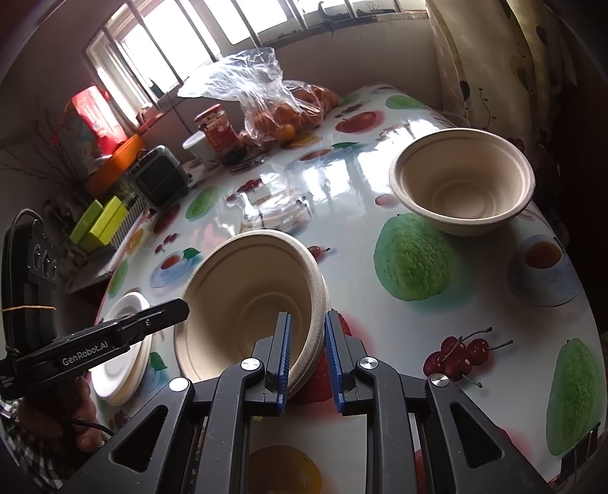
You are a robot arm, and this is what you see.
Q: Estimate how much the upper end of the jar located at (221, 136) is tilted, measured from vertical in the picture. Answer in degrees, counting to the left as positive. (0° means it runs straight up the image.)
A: 30
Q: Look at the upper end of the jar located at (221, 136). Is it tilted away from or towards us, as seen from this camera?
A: towards us
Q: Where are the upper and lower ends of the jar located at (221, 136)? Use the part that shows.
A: (206, 109) and (237, 163)
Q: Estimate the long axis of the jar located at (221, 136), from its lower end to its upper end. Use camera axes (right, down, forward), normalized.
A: [-0.32, -0.63, -0.70]
